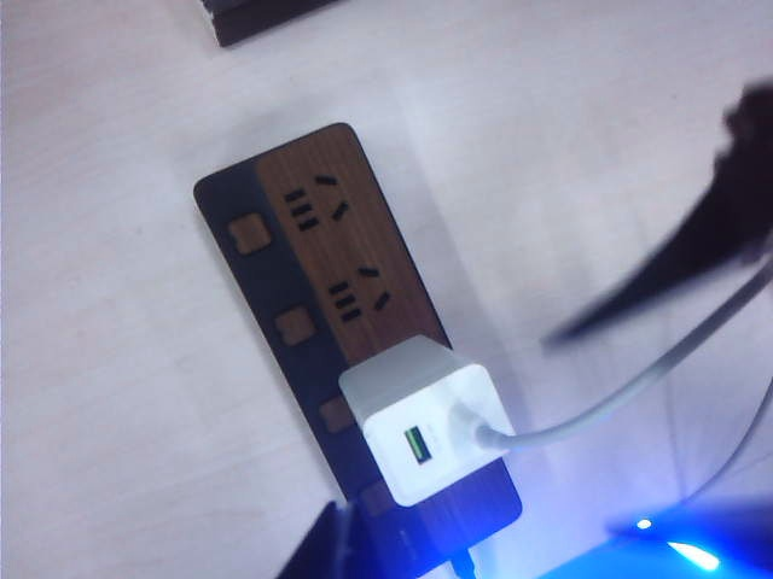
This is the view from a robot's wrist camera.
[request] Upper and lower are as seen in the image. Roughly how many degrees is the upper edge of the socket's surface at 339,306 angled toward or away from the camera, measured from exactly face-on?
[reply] 6 degrees toward the camera
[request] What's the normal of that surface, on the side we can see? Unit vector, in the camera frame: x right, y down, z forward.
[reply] (0.18, 0.07, -0.98)
